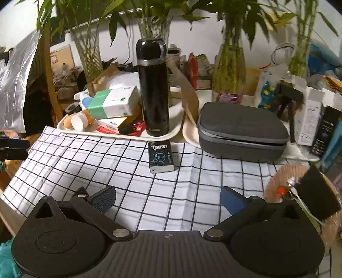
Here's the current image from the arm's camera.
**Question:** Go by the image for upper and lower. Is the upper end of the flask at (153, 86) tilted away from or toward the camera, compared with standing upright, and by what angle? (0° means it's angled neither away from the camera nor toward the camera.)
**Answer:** 1° toward.

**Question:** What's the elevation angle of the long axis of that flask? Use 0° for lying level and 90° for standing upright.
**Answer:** 88°.

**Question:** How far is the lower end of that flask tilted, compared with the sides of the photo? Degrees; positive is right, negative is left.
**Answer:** 5

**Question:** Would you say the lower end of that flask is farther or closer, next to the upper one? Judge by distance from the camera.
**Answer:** Farther.

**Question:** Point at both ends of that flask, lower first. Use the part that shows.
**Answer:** (158, 136) and (149, 37)

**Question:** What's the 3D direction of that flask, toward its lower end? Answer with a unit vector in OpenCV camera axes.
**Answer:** (0.02, 0.74, 0.68)

